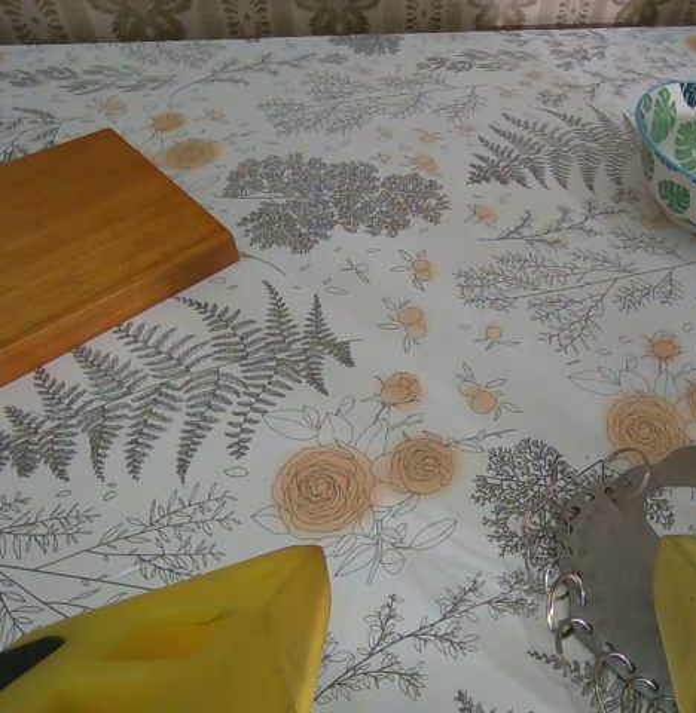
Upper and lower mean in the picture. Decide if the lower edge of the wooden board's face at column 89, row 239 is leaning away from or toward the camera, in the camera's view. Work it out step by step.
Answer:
Normal (right, down, forward): x=-0.05, y=-0.58, z=-0.81
Result: Toward the camera
